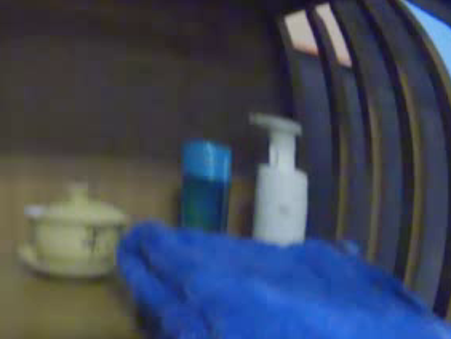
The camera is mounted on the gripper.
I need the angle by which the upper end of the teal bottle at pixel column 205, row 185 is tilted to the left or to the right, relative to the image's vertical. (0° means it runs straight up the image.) 2° right.
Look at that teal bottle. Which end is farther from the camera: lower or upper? Lower.
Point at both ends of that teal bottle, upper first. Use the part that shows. column 206, row 140 and column 202, row 231
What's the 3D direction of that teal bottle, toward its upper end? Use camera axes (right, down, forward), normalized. (0.11, -0.99, -0.11)
